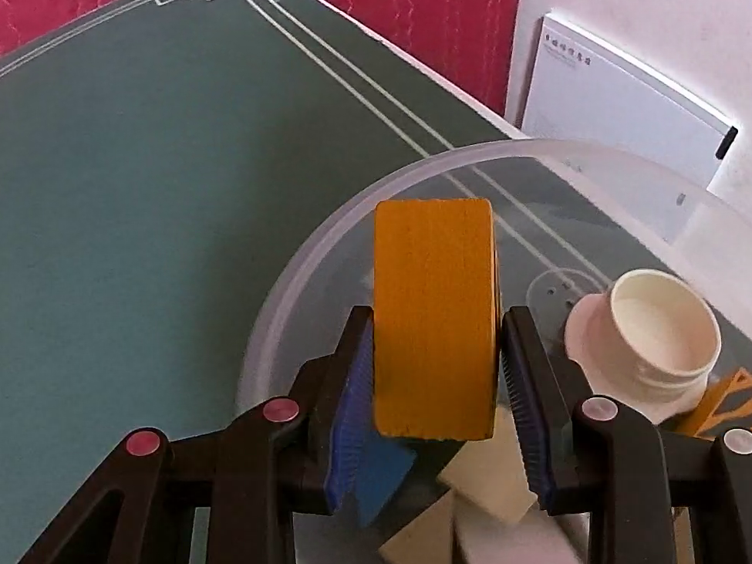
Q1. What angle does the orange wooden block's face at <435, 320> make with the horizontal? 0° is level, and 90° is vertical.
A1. 31 degrees

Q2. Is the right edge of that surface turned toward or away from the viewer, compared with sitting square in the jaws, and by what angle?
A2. 8 degrees toward

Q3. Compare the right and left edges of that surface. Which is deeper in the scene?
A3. Left

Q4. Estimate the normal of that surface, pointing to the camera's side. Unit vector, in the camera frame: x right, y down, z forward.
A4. [-0.26, -0.03, -0.97]

